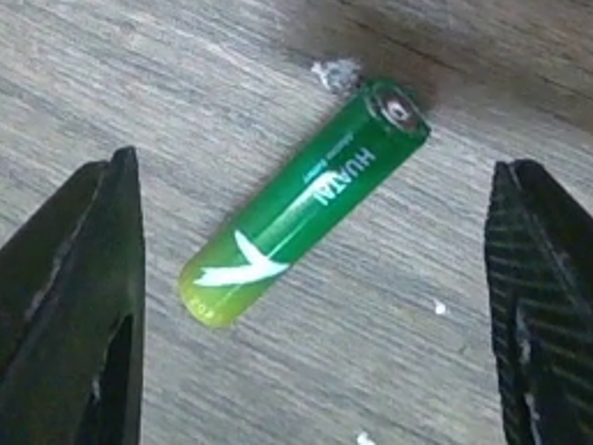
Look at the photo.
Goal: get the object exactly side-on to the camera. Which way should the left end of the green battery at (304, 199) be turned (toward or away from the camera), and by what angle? turn it toward the camera by 33°
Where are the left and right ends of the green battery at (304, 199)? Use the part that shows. (192, 310) and (408, 96)
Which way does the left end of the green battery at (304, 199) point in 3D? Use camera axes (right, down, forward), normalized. x=-0.61, y=0.57, z=0.55
